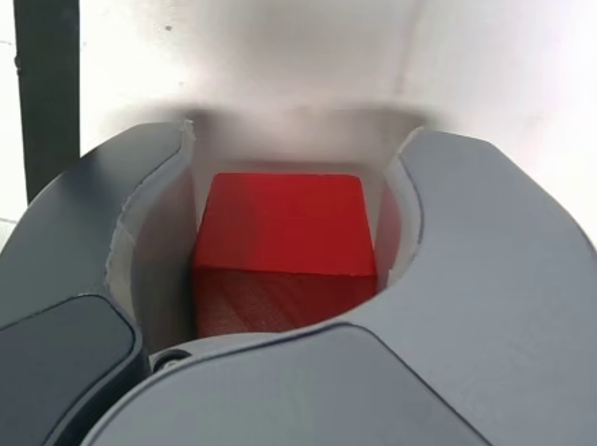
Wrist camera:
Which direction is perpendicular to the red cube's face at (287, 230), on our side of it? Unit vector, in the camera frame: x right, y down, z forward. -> [0.04, -0.74, -0.68]
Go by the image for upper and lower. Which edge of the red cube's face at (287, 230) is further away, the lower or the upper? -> Upper
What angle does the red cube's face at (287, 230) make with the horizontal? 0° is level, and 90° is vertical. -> 83°
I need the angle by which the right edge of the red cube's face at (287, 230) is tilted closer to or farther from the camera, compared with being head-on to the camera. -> Farther by 3°
